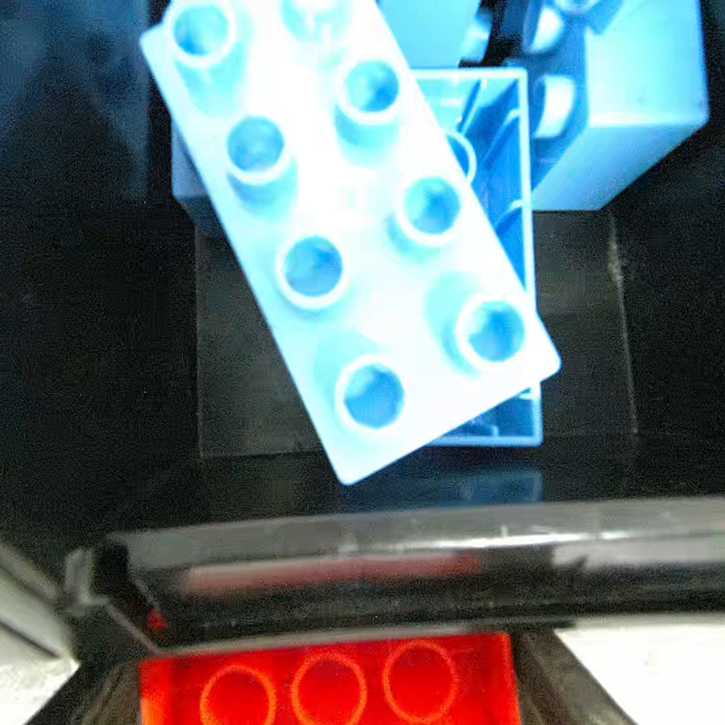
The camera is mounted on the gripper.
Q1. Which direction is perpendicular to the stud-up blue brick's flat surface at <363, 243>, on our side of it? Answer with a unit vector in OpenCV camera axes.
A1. [0.03, -0.11, -0.99]

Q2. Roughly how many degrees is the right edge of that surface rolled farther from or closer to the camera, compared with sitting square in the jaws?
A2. Closer by 3 degrees

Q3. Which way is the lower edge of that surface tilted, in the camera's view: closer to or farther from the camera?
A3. Closer

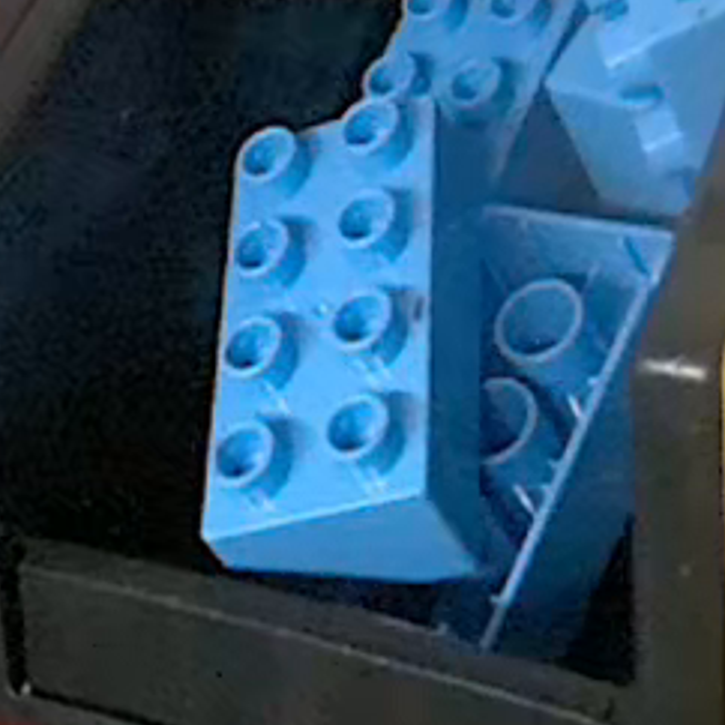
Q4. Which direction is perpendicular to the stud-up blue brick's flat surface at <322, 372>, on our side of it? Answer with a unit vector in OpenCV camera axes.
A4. [-0.43, -0.53, -0.73]

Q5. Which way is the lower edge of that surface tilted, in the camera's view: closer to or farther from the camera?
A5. Closer

